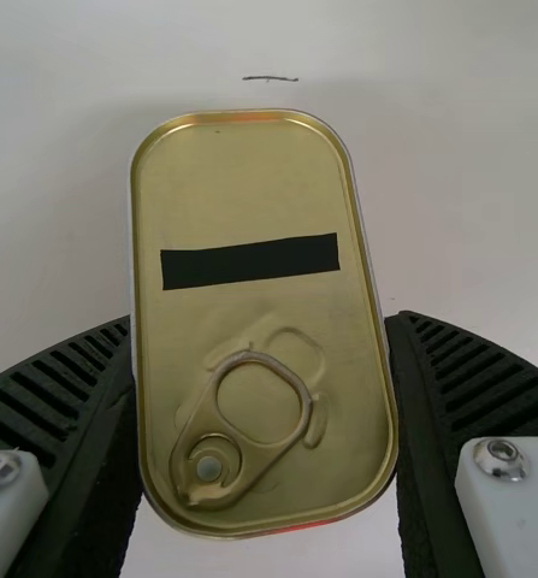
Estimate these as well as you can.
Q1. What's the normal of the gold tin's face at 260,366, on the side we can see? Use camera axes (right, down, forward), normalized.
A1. [0.05, -0.19, -0.98]

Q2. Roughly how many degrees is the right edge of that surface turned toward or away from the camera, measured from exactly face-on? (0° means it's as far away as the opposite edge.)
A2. 2 degrees away from the camera

